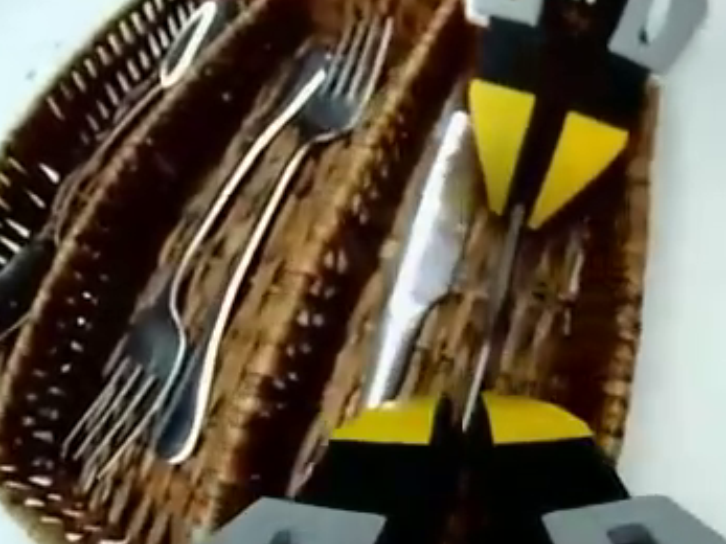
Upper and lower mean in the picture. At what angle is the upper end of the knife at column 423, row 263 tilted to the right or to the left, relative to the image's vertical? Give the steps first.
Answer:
Ends: upper column 474, row 113; lower column 373, row 411
Result: to the right by 19 degrees
